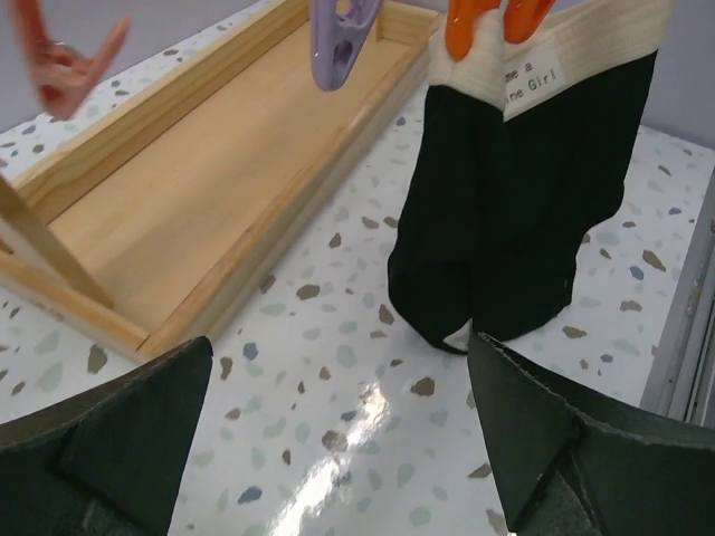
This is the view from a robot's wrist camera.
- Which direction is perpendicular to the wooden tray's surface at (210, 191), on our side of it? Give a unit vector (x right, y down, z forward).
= x=0.01, y=-0.59, z=-0.81
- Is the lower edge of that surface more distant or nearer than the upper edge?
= Nearer
